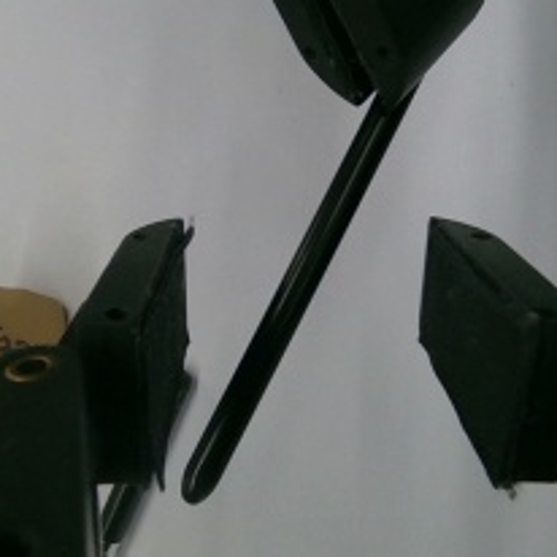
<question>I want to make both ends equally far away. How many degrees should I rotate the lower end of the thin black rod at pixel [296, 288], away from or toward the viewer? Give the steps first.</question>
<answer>Ends: lower [189, 501]; upper [399, 83]
Axis, upper to lower (right, down, forward): (-0.45, 0.89, -0.01)
Result: Turn it away from the viewer by 1 degree</answer>
